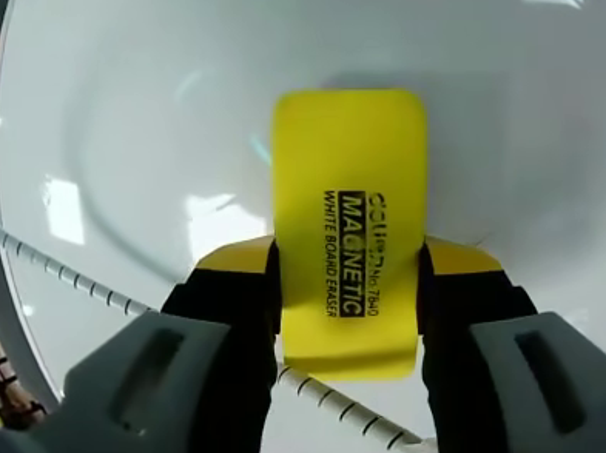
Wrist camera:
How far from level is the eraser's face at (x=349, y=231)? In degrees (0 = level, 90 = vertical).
3°
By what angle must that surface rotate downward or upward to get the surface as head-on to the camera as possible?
turn it 16° up
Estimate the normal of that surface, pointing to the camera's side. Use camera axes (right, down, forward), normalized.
x=-0.13, y=0.25, z=-0.96
